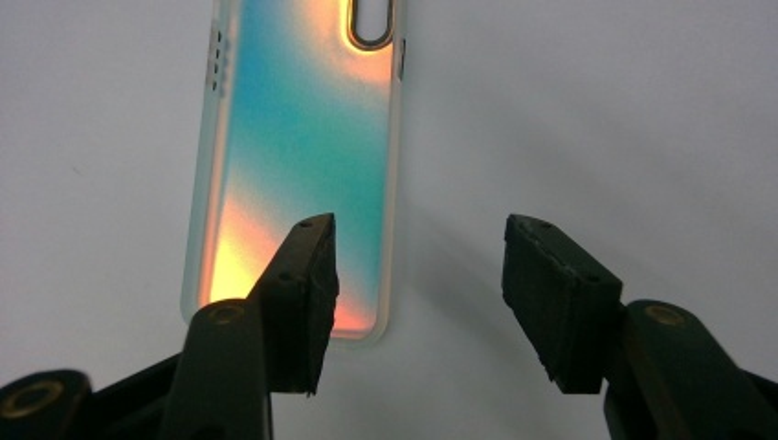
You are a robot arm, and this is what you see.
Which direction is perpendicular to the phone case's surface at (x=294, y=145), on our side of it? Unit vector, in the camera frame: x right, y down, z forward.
x=-0.10, y=-0.09, z=-0.99
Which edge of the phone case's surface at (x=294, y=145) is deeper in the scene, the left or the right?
Left.
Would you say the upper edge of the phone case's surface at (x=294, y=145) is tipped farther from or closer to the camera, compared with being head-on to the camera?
Farther.
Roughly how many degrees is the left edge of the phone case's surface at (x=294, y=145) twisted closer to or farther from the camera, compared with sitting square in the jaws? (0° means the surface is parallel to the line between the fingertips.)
Farther by 6 deg.
